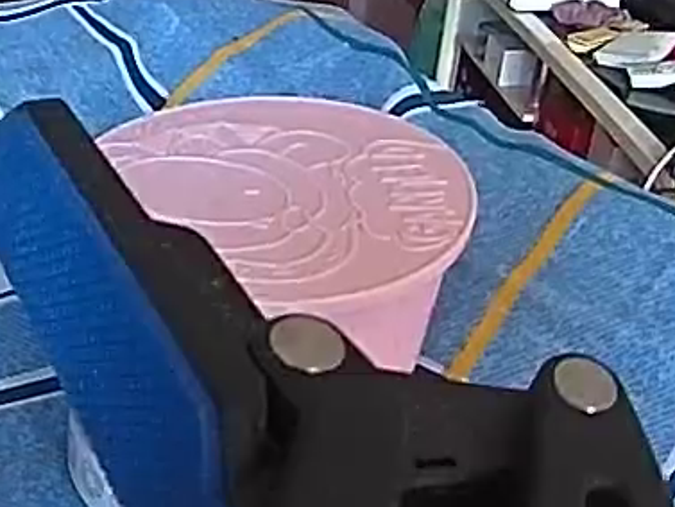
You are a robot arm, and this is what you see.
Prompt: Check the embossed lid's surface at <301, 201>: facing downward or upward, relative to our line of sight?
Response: Up

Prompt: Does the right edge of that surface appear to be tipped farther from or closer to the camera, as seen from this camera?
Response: Farther

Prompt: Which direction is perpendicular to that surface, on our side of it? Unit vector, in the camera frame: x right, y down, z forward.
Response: (0.13, -0.85, -0.52)

